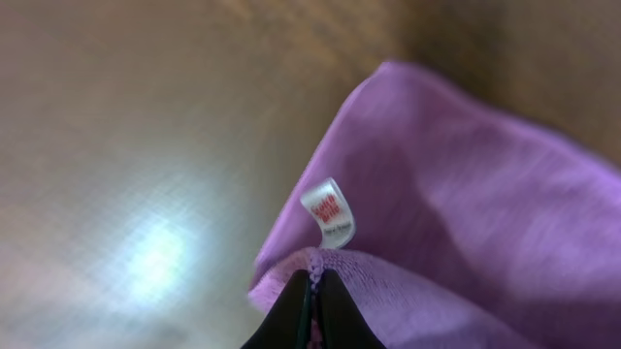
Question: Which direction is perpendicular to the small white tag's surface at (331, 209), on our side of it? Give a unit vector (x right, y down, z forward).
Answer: x=-0.11, y=0.10, z=-0.99

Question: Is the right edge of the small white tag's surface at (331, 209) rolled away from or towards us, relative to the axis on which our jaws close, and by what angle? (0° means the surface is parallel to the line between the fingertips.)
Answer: towards by 6°

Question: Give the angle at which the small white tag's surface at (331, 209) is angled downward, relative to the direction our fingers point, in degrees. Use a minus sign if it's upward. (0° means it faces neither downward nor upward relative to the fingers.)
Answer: -21

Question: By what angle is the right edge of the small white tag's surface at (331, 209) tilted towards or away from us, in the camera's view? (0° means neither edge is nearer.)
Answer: towards by 2°

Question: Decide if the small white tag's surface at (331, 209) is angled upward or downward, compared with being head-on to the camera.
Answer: down

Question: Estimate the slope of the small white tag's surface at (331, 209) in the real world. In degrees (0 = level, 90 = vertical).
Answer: 11°

